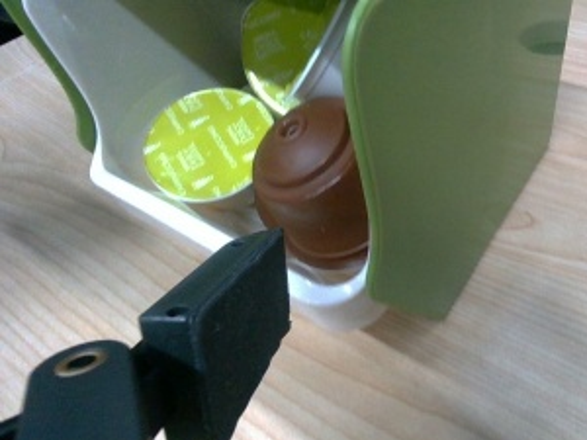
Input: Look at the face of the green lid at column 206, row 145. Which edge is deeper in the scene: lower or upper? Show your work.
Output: Normal (right, down, forward): x=-0.22, y=-0.34, z=-0.91
Result: The upper edge.
